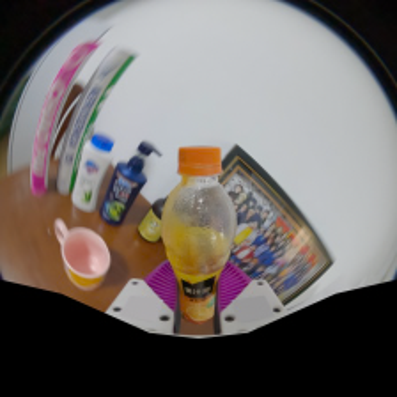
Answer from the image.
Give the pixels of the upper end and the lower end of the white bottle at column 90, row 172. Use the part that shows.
column 103, row 135 and column 82, row 210

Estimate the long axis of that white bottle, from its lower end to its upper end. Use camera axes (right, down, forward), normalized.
x=0.59, y=-0.71, z=-0.39

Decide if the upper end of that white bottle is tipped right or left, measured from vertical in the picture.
Right.

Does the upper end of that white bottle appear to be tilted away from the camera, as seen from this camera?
No.

